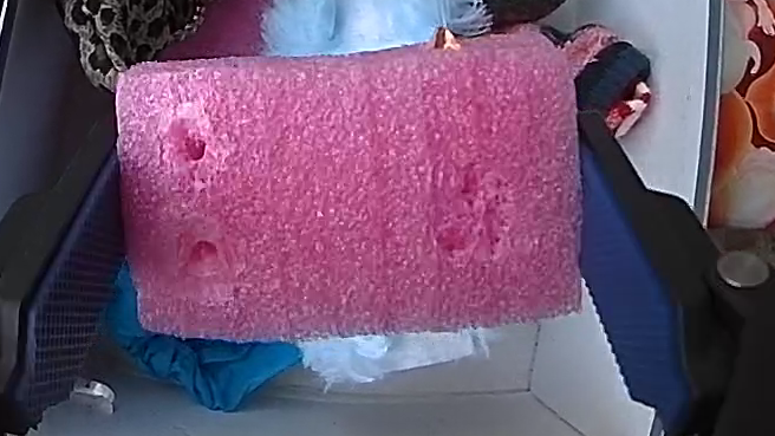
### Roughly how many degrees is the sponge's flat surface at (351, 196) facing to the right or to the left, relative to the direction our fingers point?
0 degrees

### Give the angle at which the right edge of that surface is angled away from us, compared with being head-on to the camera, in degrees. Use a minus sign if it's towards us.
1

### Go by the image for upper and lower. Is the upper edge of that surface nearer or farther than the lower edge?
Nearer

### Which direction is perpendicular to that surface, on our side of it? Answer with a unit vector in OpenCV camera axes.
x=0.06, y=0.26, z=-0.96

